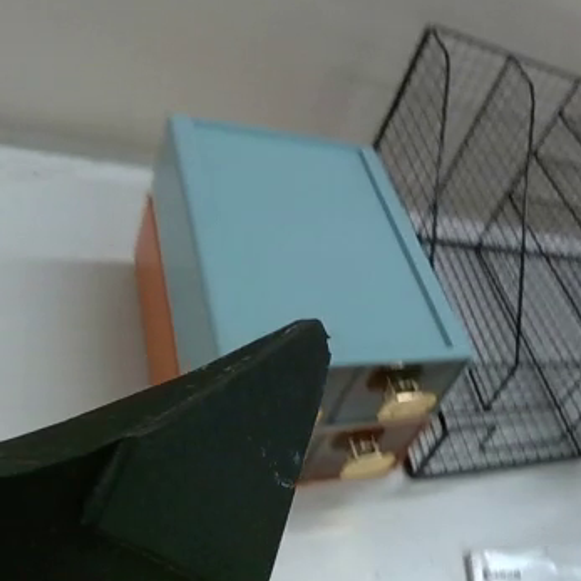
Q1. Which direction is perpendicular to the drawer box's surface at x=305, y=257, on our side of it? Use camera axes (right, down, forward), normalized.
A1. [0.29, -0.68, -0.67]

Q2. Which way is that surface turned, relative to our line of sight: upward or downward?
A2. Up

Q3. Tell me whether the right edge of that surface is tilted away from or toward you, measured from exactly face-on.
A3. Away

